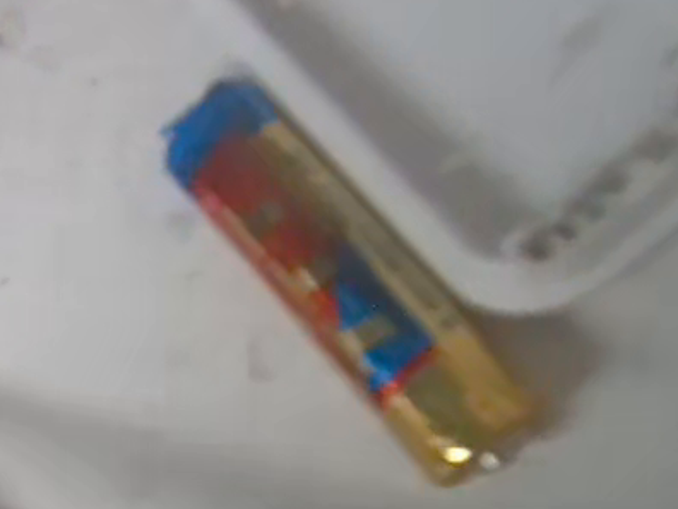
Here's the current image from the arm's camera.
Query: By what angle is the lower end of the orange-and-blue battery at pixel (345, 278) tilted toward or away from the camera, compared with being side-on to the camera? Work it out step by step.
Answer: Ends: lower (498, 465); upper (197, 98)
Axis, upper to lower (right, down, forward): (0.60, 0.73, -0.33)
Result: 19° toward.
